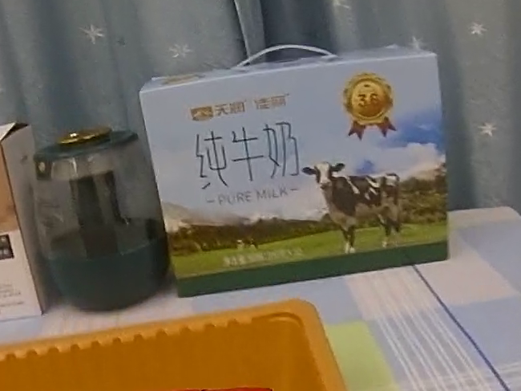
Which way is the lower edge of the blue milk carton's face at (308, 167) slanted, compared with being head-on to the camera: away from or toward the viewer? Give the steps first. Normal (right, down, forward): (0.07, 0.25, -0.97)
Result: Away from the viewer
